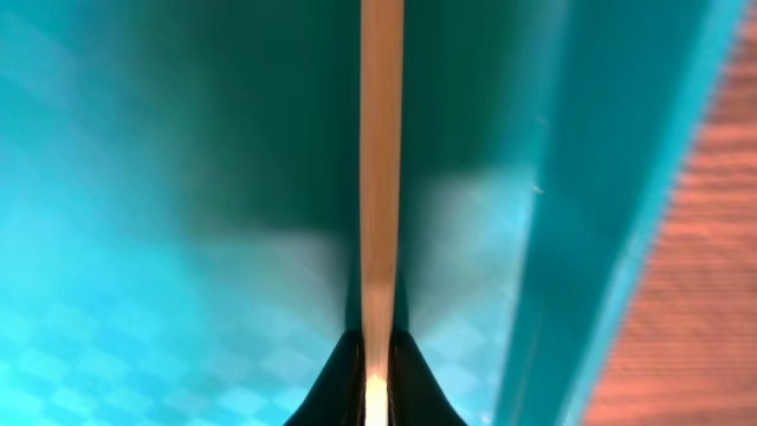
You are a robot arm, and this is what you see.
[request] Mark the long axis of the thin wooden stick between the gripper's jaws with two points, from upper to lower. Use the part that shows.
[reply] x=382, y=0 and x=374, y=425
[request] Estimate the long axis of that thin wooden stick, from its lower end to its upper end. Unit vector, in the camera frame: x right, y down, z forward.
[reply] x=0.02, y=-0.89, z=-0.45
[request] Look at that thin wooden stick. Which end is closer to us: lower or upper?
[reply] upper
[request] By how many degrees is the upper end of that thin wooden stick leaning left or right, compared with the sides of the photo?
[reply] 1° right
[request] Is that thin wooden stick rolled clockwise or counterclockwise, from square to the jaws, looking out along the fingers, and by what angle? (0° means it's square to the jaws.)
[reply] 1° clockwise
